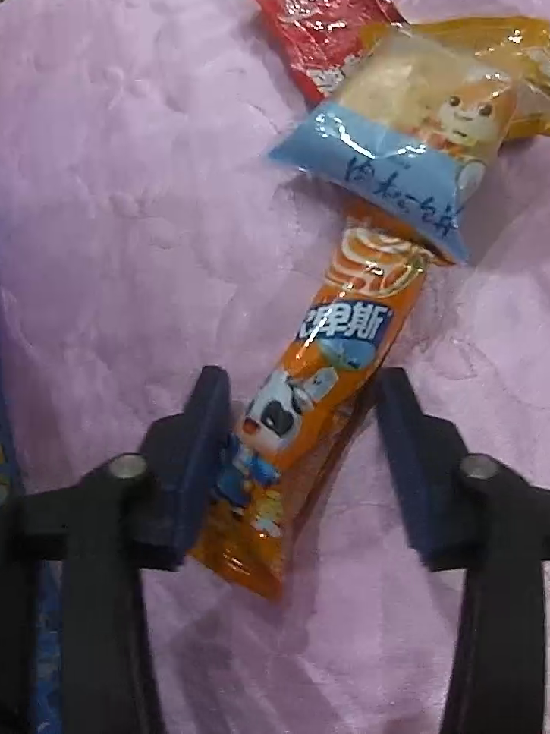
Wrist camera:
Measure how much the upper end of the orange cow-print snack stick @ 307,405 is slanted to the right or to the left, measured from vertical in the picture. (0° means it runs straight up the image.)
right by 28°
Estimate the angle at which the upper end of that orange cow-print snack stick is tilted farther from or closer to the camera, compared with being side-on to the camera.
closer by 6°
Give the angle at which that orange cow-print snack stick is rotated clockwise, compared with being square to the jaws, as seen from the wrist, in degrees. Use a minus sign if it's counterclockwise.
30
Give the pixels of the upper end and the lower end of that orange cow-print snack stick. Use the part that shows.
393,231 and 214,573
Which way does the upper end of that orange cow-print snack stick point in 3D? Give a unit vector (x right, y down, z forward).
x=0.46, y=-0.89, z=-0.05
